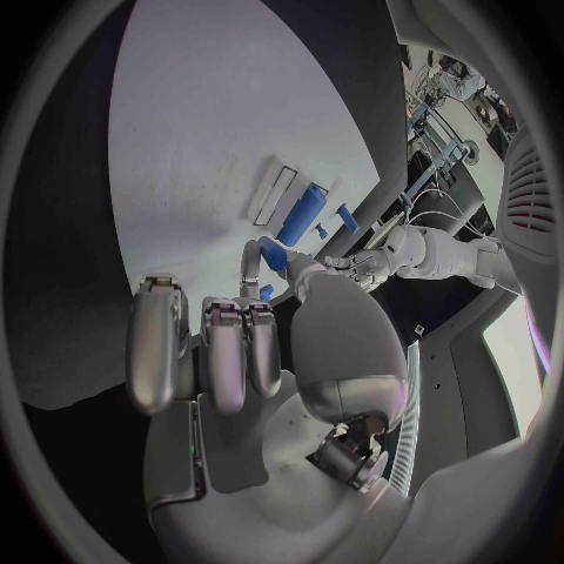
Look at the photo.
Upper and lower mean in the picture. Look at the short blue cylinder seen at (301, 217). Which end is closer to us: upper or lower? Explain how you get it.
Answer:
Ends: lower (282, 244); upper (321, 189)
Axis, upper to lower (right, down, forward): x=-0.57, y=0.55, z=0.61
Result: the upper end
